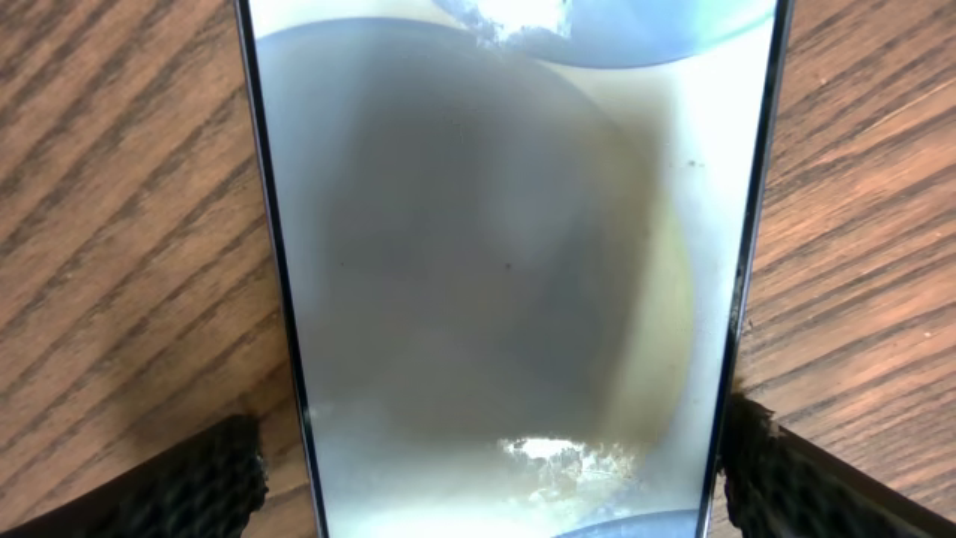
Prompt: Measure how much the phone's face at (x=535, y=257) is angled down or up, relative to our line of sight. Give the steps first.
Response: Normal (right, down, forward): [-0.01, 0.31, -0.95]
Result: down by 17 deg

